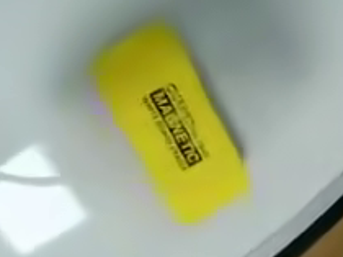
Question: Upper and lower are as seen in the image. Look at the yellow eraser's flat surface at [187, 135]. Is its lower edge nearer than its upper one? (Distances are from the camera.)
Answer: no

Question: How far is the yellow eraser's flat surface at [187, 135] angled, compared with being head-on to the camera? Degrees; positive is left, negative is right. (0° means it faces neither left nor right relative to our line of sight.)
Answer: -13

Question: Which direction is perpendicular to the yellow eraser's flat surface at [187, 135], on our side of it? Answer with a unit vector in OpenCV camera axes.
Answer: (0.18, 0.13, -0.98)

